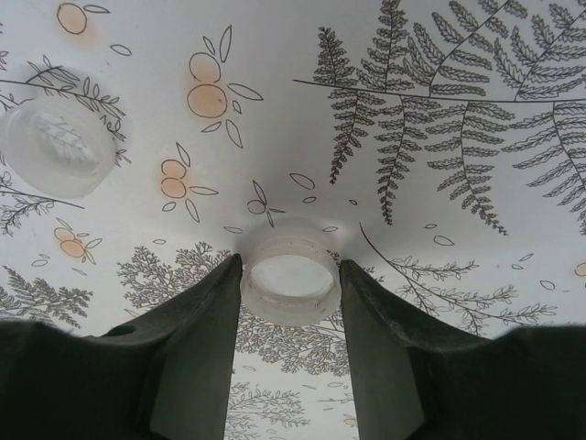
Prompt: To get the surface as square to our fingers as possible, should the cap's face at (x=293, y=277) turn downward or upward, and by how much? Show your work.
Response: Normal (right, down, forward): (-0.07, 0.60, -0.80)
Fingers: (0.01, -0.77, 0.64)
Result: turn it 13° down

